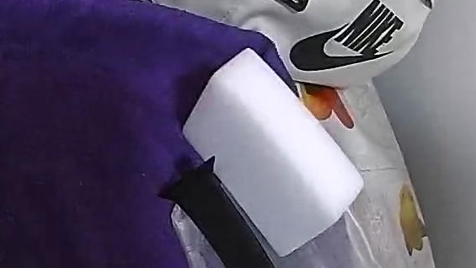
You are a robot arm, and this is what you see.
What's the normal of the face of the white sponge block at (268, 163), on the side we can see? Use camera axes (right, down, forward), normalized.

(-0.46, 0.43, -0.78)

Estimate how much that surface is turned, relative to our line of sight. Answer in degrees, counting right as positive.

-28

